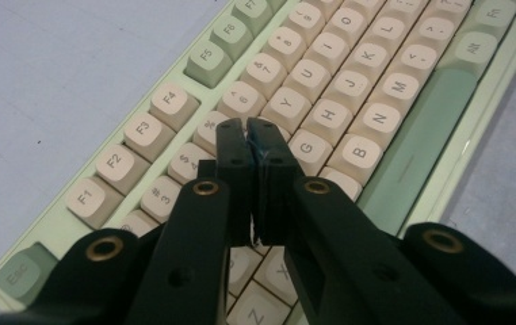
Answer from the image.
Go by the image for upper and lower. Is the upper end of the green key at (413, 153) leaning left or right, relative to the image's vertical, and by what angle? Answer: Right by 29°.
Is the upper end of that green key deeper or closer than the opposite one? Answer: Deeper.
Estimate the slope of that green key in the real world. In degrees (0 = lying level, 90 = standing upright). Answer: 0°.
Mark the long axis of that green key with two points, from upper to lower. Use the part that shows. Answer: (459, 70) and (374, 225)
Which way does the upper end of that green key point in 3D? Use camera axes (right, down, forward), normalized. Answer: [0.55, -0.78, 0.29]
